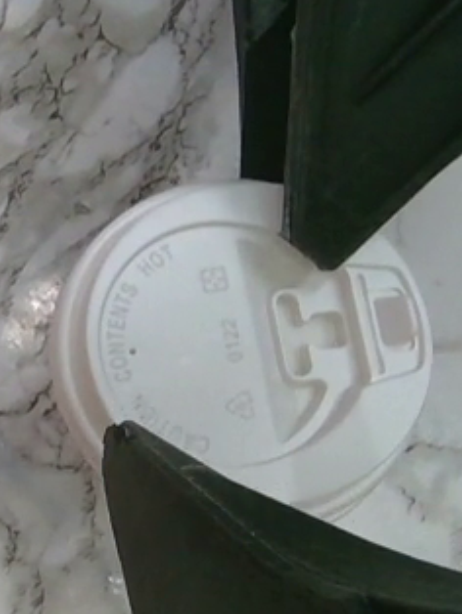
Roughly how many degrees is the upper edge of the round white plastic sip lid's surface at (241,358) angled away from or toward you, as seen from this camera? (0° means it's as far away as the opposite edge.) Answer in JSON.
{"direction": "away", "degrees": 6}
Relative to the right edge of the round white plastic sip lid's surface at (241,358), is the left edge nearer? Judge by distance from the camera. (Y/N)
Y
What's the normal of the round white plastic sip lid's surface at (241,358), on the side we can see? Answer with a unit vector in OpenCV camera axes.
x=0.29, y=-0.16, z=-0.94
